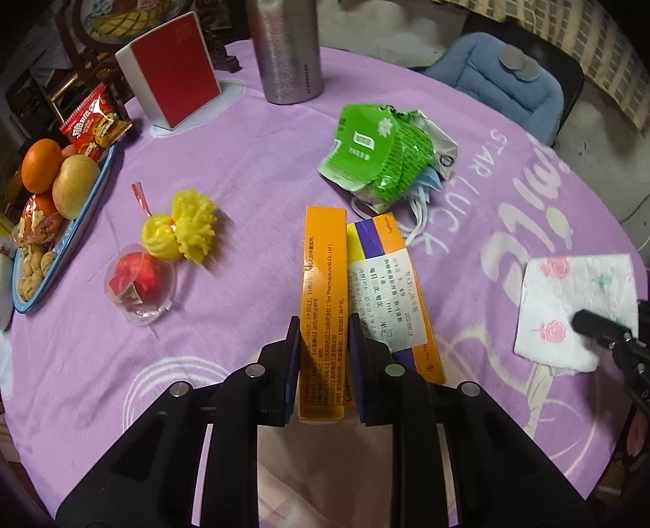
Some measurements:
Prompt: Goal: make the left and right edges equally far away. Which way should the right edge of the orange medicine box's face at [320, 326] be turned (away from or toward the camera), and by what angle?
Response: 0 degrees

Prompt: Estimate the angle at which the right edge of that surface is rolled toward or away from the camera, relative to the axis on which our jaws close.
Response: 0 degrees

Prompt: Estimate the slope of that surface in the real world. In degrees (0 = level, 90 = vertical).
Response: 11 degrees

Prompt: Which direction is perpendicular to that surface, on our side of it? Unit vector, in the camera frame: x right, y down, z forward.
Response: (0.01, -0.25, -0.97)

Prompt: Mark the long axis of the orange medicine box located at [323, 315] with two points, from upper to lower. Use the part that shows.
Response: [325, 207] and [322, 421]

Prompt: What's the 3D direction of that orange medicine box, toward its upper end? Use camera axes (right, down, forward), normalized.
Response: (0.01, -0.97, 0.25)

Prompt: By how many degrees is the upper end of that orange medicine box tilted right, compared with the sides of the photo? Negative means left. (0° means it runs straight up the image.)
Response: 1

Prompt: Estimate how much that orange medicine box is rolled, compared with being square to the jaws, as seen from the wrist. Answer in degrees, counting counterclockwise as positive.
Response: 0

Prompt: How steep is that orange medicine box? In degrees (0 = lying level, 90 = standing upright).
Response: 10 degrees

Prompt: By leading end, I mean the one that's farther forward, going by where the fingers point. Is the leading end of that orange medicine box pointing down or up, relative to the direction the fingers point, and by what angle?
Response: up by 59 degrees

